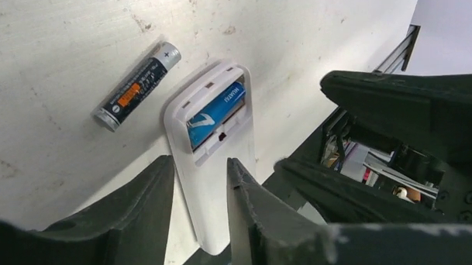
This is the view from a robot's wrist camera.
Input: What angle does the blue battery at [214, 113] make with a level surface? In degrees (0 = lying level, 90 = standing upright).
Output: 0 degrees
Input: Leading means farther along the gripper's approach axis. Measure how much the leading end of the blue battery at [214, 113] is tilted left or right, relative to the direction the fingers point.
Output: 37 degrees right
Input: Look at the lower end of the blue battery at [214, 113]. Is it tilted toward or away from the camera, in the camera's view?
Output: toward the camera
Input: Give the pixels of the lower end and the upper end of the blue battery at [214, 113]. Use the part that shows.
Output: [186, 142] and [242, 84]
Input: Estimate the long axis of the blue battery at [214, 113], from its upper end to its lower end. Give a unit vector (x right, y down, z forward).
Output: [-0.58, 0.66, -0.48]
